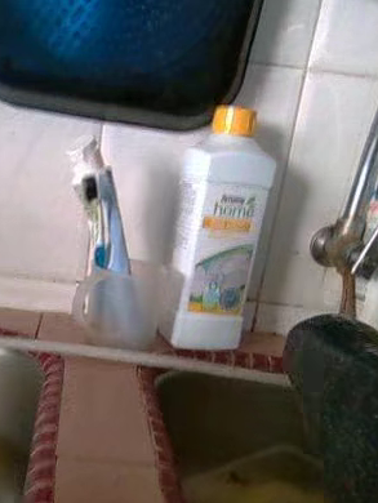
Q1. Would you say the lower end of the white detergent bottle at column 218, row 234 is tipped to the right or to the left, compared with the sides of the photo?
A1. left

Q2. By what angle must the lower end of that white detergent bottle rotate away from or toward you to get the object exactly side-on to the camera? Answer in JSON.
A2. {"turn": "toward", "degrees": 5}

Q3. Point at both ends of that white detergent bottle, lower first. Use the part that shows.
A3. column 194, row 351 and column 244, row 107

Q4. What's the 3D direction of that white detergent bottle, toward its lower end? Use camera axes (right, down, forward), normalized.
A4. (-0.18, 0.98, 0.13)

